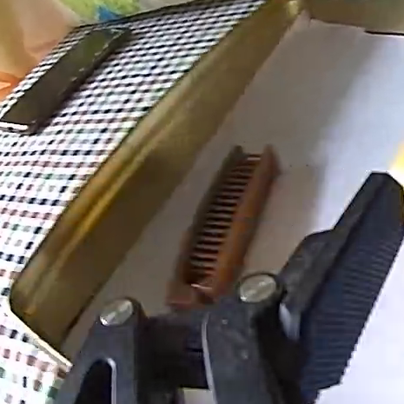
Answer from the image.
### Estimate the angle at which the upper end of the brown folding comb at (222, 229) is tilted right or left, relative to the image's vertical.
24° right

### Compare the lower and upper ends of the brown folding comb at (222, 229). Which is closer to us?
the lower end

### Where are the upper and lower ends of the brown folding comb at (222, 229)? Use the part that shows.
(263, 142) and (187, 316)

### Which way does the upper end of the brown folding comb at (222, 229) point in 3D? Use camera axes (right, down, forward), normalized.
[0.41, -0.69, 0.60]

